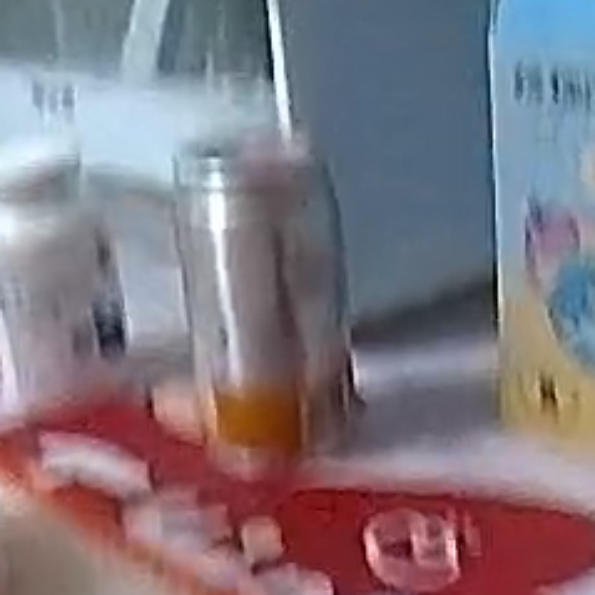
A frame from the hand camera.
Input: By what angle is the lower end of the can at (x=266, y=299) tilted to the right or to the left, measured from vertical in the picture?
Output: 5 deg right.
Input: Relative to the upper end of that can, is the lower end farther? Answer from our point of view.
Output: Yes.
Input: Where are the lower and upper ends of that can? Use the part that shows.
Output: (x=281, y=467) and (x=250, y=133)
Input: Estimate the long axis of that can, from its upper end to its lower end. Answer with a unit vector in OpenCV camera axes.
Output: (0.07, 0.95, 0.30)
